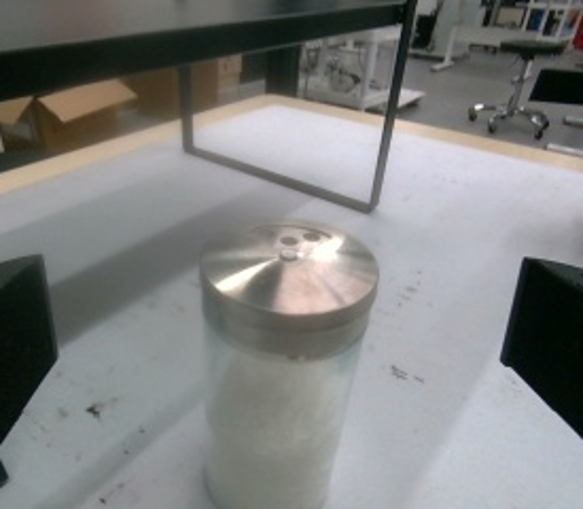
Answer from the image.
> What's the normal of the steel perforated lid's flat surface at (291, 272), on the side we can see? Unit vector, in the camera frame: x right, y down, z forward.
[0.09, -0.82, -0.56]
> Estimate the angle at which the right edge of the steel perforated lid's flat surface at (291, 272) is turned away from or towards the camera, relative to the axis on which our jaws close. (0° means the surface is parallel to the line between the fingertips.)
1° away
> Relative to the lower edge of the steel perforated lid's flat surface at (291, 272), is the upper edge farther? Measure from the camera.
yep
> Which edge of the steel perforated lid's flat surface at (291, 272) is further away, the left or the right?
right
